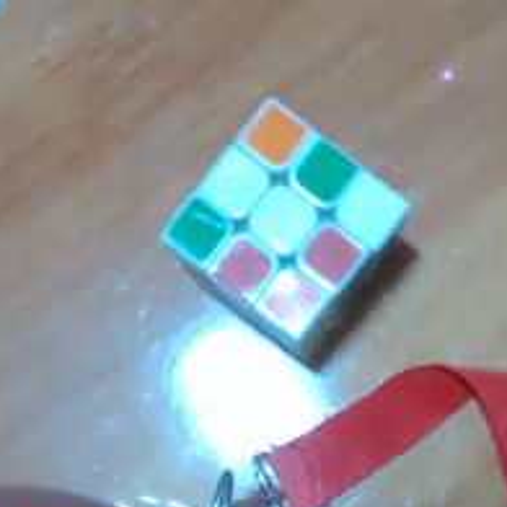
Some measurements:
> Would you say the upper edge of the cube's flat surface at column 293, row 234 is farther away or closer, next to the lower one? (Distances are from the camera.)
farther away
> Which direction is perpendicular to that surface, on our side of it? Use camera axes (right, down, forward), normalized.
[-0.08, -0.22, -0.97]
